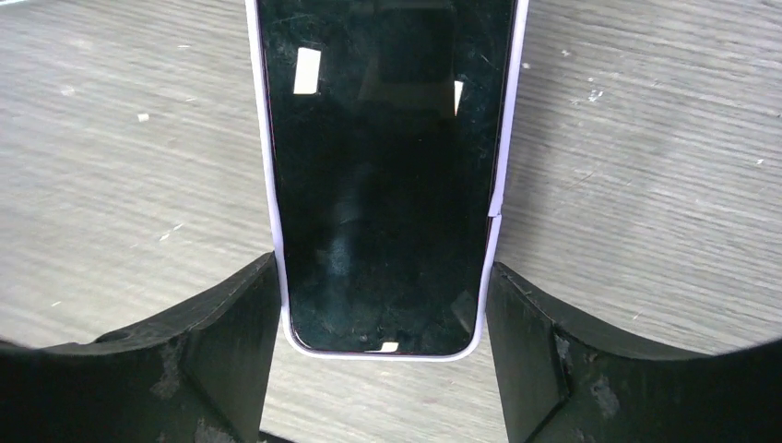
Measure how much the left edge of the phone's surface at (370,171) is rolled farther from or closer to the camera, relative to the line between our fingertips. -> Farther by 1 deg.
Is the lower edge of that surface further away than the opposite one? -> Yes.
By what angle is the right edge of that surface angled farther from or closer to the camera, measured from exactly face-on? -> Closer by 5 deg.
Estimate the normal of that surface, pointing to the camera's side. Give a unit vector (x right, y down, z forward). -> x=-0.03, y=0.41, z=-0.91
